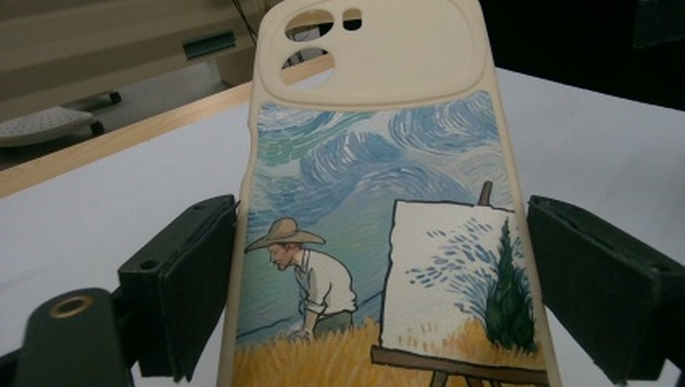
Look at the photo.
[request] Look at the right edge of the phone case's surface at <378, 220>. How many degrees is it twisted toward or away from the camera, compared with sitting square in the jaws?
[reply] 3 deg toward
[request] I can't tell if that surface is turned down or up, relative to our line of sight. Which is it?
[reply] Up
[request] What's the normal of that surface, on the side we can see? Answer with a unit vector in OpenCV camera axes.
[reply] x=-0.06, y=-0.39, z=-0.92
